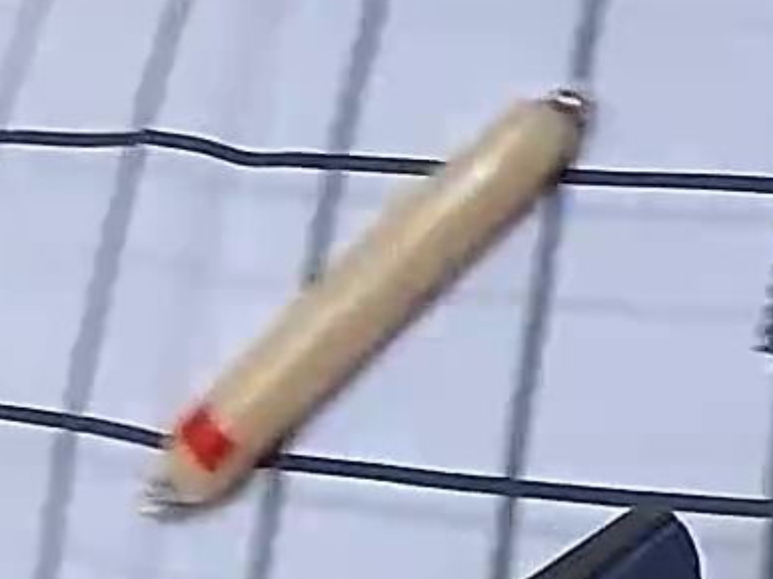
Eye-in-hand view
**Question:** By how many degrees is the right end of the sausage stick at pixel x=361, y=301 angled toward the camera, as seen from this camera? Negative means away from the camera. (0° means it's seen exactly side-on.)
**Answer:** 2

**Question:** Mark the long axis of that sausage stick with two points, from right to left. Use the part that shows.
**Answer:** x=586, y=97 and x=147, y=513

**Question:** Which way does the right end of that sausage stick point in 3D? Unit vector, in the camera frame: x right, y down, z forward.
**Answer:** x=0.75, y=-0.67, z=-0.02

